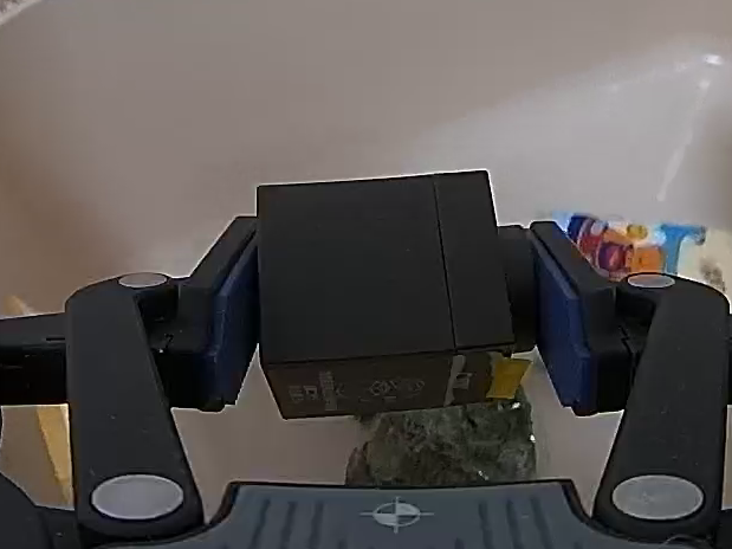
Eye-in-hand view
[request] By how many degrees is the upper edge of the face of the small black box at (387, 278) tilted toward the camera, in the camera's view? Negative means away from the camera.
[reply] -27
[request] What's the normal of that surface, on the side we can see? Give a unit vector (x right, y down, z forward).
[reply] x=-0.04, y=-0.46, z=-0.89
